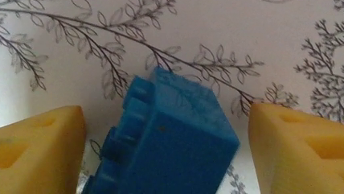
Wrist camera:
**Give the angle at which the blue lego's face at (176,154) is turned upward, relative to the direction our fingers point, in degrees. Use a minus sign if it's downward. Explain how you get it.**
Normal (right, down, forward): [0.05, 0.37, -0.93]
Fingers: [-0.03, -0.67, 0.74]
Result: 20

